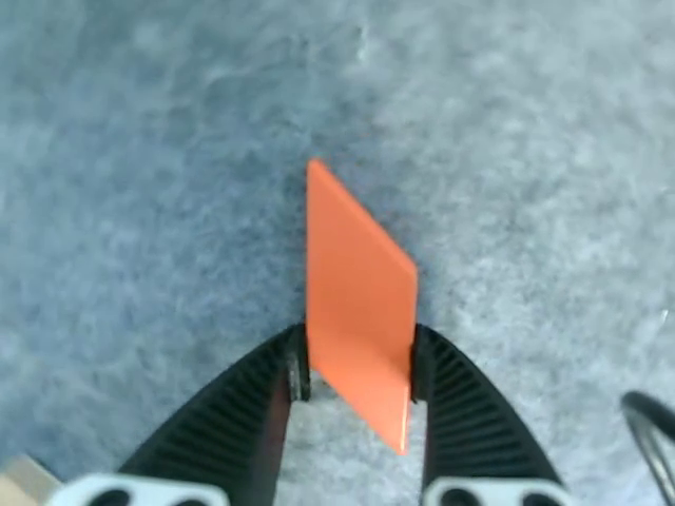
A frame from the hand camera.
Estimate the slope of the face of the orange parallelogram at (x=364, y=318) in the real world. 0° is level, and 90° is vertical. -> 8 deg
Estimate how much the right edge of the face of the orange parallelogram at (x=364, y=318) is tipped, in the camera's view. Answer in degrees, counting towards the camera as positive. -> 7
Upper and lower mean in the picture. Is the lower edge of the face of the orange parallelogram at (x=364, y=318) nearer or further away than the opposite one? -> further away
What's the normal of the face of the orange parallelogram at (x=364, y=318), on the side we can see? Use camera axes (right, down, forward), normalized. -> [-0.17, 0.25, -0.96]
